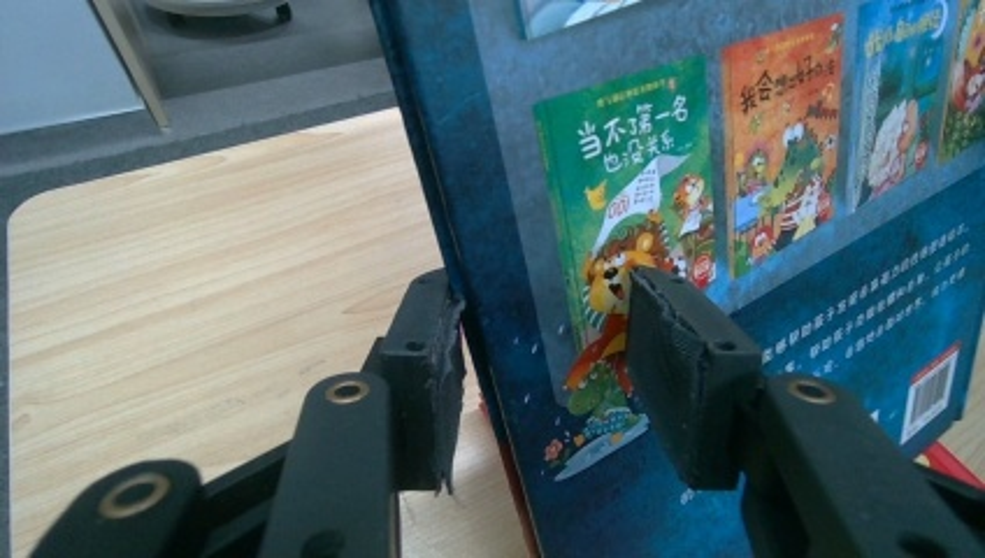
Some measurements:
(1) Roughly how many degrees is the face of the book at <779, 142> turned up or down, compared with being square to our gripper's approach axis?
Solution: 2° up
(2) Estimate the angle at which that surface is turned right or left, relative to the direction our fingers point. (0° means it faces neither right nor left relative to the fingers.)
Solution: 26° right
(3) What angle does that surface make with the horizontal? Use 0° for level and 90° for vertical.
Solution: 57°
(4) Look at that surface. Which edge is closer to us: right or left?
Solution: the left edge
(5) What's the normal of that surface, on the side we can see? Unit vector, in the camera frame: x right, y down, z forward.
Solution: [0.44, 0.24, -0.86]
